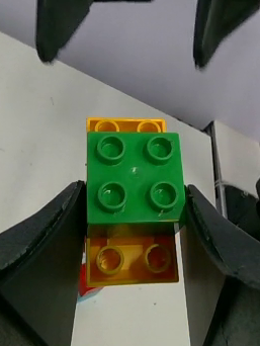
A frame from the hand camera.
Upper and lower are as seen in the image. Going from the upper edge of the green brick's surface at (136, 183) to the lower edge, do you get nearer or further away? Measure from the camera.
nearer
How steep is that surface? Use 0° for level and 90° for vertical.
30°
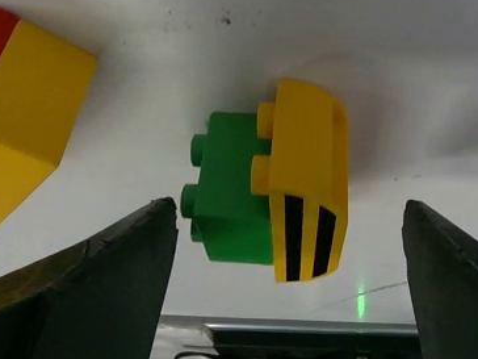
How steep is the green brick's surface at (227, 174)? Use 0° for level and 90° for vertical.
84°
